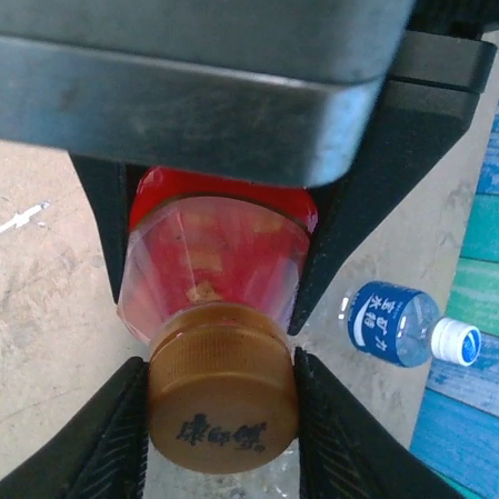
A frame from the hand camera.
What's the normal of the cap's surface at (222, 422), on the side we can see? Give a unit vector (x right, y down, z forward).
[0.11, 0.45, -0.89]
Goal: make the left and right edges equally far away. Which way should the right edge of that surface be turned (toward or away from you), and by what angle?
turn it 4 degrees toward me
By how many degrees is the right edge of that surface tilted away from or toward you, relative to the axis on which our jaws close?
3 degrees away
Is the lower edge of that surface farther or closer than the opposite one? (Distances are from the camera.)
farther
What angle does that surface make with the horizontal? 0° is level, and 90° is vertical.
35 degrees
